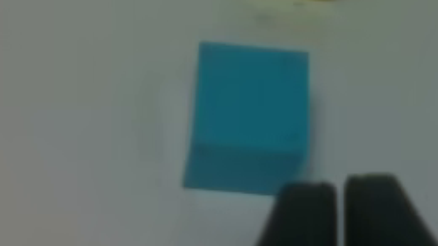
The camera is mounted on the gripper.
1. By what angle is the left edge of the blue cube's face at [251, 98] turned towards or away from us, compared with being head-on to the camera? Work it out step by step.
Normal (right, down, forward): [0.12, -0.42, -0.90]
Result: towards by 10 degrees
